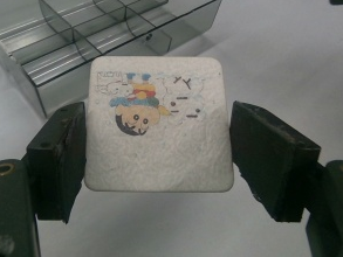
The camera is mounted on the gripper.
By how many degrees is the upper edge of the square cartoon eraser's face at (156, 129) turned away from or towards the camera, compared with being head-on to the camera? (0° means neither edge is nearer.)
away from the camera by 15°
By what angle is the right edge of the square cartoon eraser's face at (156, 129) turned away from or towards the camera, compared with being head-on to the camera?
away from the camera by 5°
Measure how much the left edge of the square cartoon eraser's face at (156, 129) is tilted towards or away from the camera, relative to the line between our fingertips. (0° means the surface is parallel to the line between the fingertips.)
0°
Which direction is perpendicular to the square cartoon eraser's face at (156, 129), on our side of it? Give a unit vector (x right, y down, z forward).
(0.14, -0.25, -0.96)
